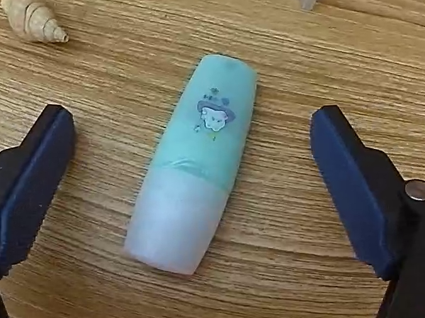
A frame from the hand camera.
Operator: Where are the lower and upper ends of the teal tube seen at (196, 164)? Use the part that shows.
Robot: (158, 269) and (232, 56)
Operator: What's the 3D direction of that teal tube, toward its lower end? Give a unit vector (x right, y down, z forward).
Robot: x=-0.28, y=0.89, z=-0.36
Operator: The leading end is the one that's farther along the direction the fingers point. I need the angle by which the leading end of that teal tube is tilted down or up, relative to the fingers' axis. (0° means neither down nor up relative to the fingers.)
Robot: 33 deg up.
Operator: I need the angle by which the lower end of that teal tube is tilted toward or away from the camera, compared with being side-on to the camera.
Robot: 22 deg toward.
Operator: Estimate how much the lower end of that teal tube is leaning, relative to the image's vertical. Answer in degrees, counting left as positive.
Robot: 19
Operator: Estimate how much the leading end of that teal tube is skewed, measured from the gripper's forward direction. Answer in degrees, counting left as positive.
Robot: -21
